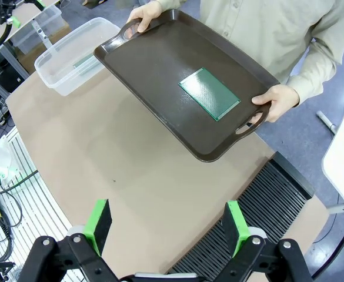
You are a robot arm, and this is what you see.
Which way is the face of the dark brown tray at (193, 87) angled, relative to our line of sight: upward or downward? Up
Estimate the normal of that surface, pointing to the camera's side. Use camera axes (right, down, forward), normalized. x=0.00, y=-0.37, z=-0.93
